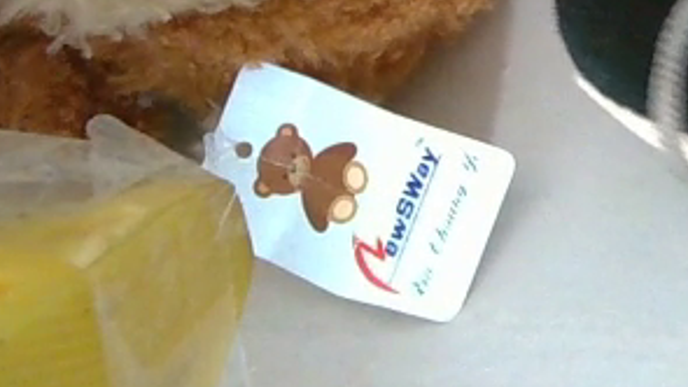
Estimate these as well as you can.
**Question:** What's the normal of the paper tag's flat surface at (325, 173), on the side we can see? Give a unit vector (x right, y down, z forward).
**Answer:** [-0.17, 0.05, -0.98]

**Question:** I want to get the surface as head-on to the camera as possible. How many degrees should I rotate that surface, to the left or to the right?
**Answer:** Turn it 11° to the right.

